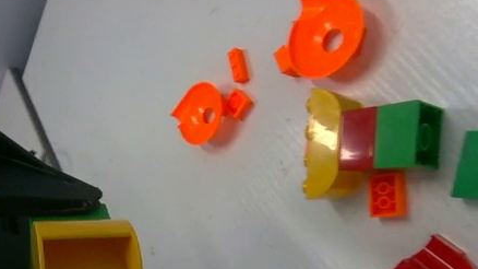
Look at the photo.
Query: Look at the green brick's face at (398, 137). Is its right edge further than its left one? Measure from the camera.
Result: no
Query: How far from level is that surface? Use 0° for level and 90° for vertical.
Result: 2°
